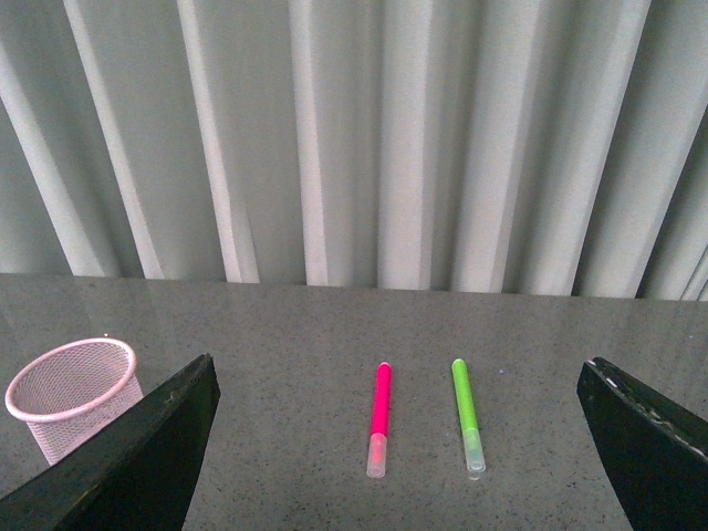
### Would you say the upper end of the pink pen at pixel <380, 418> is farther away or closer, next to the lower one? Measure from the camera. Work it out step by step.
Ends: upper <385, 363>; lower <374, 477>
Axis, lower to upper (right, down, forward): x=0.13, y=-0.50, z=0.86
Result: farther away

